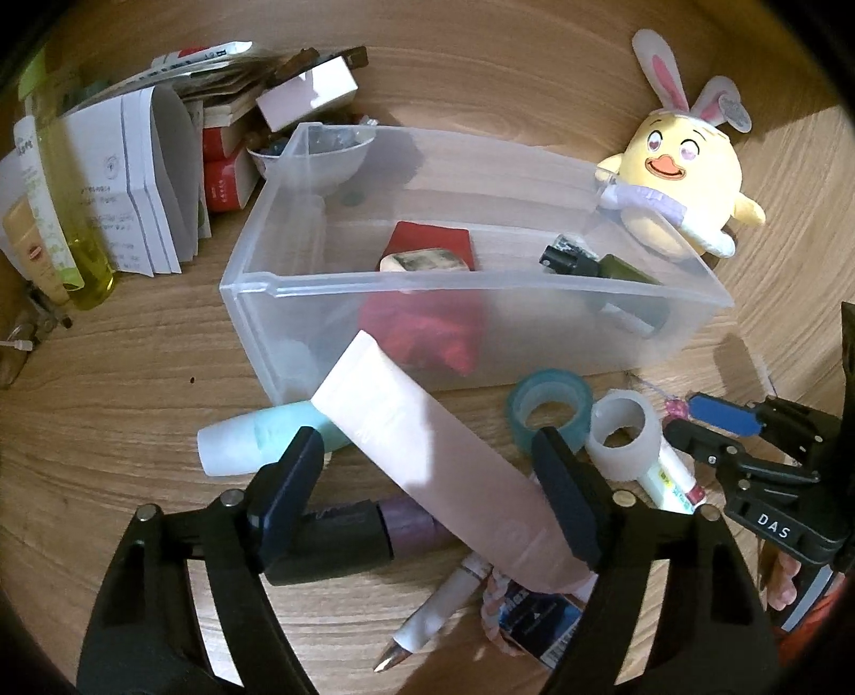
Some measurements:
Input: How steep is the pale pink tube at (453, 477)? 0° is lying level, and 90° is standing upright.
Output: 11°
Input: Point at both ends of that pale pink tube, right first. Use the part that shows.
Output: (581, 586) and (334, 355)
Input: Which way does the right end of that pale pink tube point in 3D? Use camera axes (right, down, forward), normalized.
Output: x=0.71, y=0.70, z=-0.13
